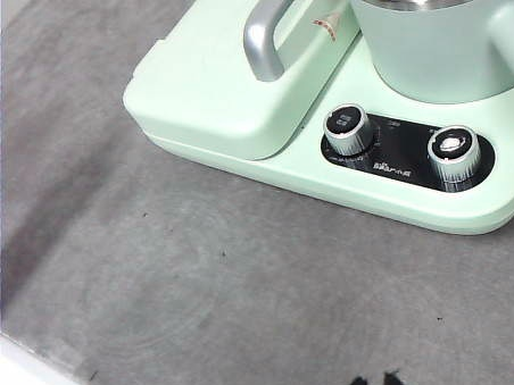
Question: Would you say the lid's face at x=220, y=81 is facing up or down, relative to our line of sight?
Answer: up

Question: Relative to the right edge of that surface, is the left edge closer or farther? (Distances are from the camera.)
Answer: farther

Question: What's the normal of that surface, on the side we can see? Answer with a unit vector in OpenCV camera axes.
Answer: (-0.46, -0.54, -0.71)

